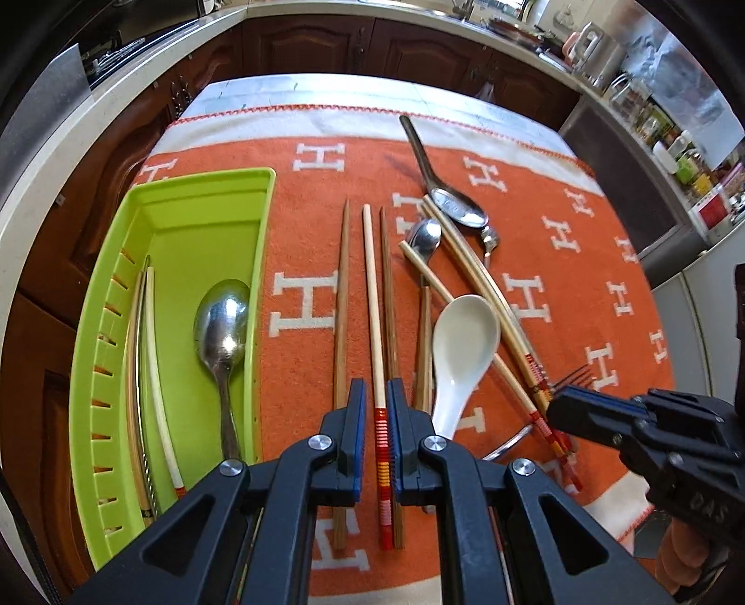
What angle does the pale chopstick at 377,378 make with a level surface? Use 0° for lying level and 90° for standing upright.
1°
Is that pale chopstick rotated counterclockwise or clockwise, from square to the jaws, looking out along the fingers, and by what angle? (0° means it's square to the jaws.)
4° CCW
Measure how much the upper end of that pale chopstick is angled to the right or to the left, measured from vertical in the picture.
3° left
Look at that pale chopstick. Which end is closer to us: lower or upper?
lower
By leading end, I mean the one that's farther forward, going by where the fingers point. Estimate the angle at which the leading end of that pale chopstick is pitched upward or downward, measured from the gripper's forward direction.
54° up
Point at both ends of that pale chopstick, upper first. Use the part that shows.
367,204 and 387,549
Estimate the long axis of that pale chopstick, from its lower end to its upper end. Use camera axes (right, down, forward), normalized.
x=-0.06, y=-0.92, z=0.40
